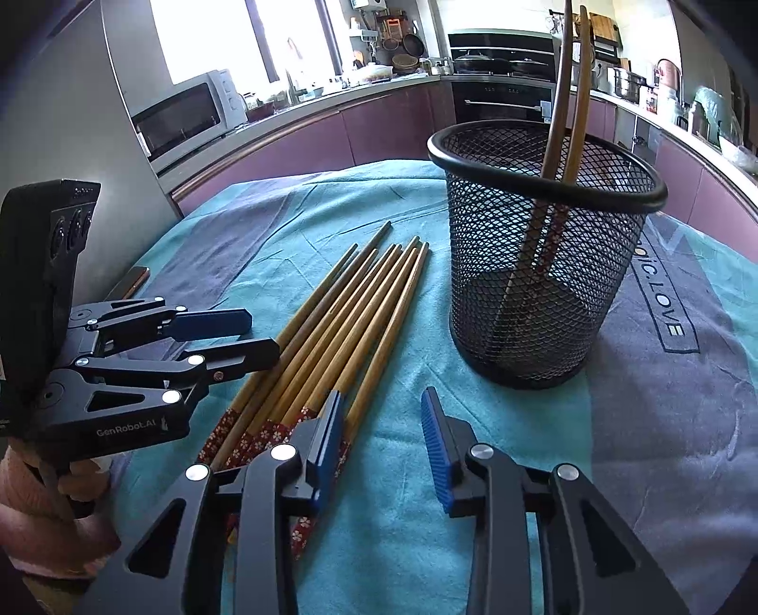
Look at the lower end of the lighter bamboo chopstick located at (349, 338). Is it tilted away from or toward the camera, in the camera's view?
toward the camera

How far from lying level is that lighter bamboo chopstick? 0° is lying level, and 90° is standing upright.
1°

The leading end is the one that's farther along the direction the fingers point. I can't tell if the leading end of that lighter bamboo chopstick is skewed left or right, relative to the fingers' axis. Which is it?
right

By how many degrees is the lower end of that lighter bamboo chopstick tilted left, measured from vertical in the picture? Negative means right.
35

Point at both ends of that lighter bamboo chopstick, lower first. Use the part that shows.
(288, 427) and (412, 250)

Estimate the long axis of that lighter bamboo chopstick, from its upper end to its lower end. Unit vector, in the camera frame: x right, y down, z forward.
[-0.47, 0.68, -0.56]

